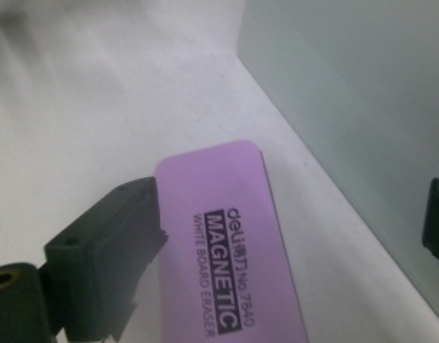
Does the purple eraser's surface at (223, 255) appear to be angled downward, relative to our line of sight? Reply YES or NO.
NO
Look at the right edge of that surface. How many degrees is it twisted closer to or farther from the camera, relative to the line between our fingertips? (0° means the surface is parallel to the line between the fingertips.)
6 degrees closer to the camera
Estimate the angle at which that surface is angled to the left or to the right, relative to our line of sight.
12 degrees to the left
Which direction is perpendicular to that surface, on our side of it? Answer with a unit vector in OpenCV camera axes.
[-0.21, -0.49, -0.85]
